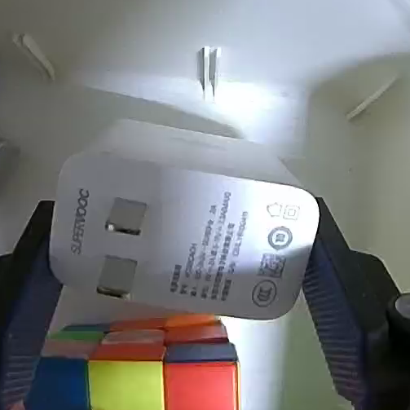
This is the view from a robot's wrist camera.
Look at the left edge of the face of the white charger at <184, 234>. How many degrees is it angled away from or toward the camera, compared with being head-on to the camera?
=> 0 deg
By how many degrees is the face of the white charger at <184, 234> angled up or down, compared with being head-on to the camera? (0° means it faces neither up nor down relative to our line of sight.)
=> Down by 20 deg
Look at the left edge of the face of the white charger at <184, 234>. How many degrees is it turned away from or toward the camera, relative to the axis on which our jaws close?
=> 0 deg
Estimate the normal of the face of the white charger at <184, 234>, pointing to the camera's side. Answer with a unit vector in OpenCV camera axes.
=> (0.04, 0.29, -0.96)
